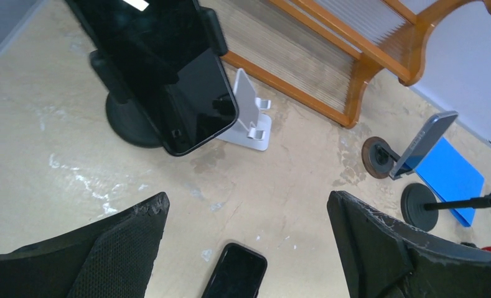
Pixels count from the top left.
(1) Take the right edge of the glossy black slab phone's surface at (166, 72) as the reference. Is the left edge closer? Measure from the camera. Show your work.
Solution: Normal (right, down, forward): (0.50, 0.44, -0.74)
Result: yes
